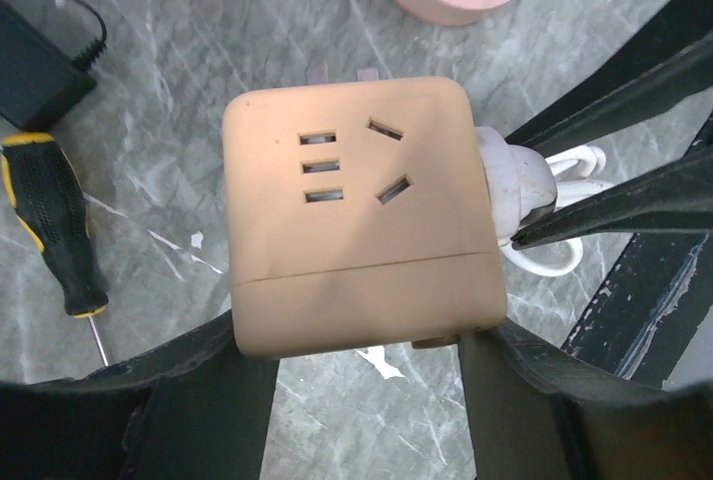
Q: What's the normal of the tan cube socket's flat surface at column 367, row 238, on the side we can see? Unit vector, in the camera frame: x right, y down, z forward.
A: (0.00, -0.24, -0.97)
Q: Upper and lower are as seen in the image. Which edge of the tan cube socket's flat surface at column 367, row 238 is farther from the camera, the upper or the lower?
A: Upper
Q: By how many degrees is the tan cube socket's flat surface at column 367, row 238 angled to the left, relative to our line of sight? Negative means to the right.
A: -2
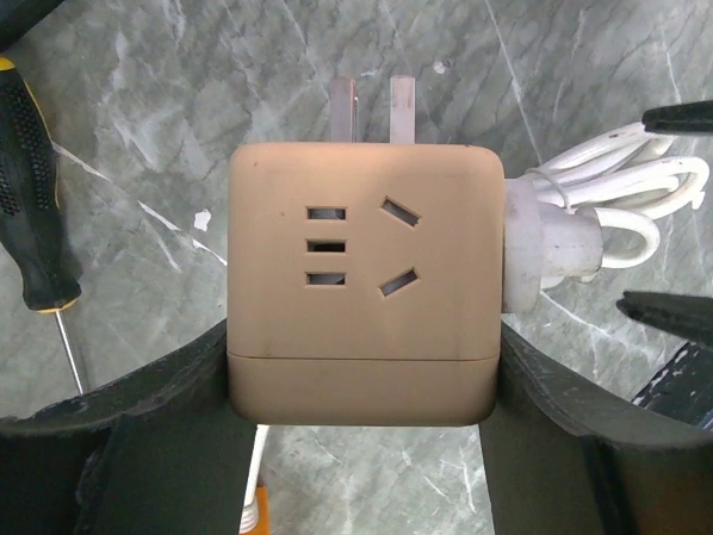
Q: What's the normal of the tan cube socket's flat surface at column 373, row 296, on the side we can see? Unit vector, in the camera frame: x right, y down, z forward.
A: (-0.03, 0.07, -1.00)
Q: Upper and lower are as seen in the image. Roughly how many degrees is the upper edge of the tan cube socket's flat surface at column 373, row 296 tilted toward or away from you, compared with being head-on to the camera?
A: 7 deg toward
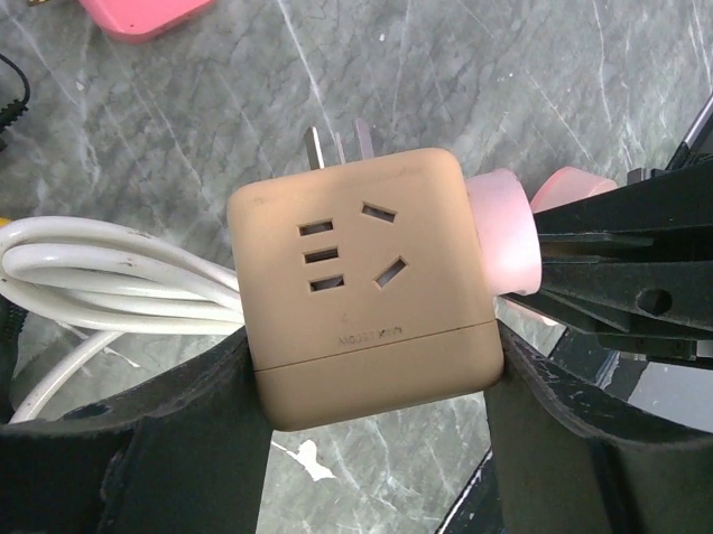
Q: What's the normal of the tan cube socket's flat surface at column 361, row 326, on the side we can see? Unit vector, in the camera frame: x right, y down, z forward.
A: (-0.07, -0.08, -0.99)
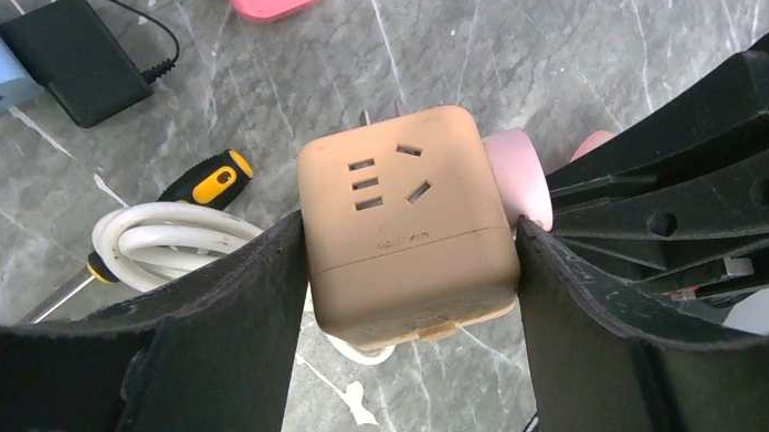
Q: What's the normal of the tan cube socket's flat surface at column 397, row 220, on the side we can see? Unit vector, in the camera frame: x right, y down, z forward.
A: (-0.18, -0.29, -0.94)
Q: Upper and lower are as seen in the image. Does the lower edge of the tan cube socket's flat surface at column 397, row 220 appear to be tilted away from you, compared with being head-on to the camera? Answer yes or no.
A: No
